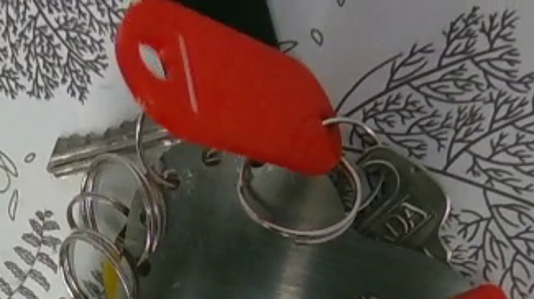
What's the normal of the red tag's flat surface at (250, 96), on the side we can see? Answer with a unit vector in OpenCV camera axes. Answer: [0.63, -0.34, -0.70]
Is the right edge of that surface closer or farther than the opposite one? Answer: Farther.
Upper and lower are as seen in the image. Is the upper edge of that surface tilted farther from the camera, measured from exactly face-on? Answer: Yep.
